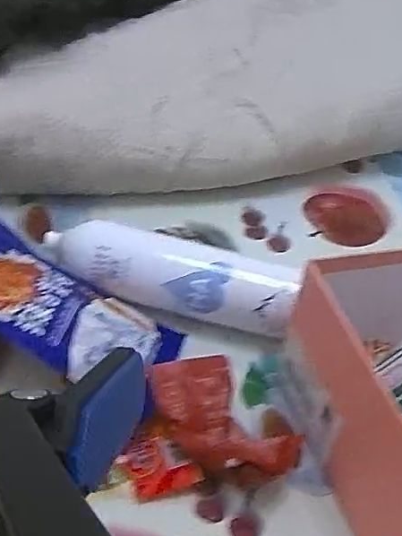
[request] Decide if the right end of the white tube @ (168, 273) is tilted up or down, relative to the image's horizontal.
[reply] Down.
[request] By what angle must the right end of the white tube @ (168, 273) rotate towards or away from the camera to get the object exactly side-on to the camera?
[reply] Turn it away from the camera by 8 deg.
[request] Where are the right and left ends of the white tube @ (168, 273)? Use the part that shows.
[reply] (293, 309) and (44, 234)
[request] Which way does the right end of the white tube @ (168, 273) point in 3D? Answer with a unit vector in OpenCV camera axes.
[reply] x=0.96, y=0.28, z=-0.09
